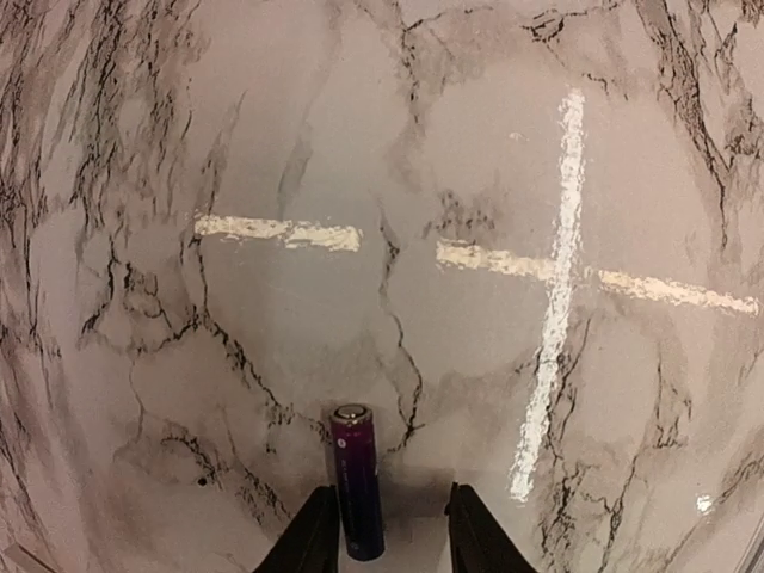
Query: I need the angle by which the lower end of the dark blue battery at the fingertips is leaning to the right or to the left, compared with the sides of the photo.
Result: right by 5°
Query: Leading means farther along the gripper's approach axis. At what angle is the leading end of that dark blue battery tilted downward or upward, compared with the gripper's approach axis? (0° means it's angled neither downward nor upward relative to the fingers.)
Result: up by 72°
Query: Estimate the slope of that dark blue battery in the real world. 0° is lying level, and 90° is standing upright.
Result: 1°
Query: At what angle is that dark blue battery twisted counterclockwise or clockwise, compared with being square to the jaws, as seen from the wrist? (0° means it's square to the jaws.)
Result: CCW by 1°
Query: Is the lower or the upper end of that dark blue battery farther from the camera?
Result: lower
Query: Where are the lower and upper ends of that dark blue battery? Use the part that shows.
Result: 366,560 and 353,404
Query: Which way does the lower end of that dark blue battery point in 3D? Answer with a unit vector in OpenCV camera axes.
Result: [0.04, 1.00, 0.08]
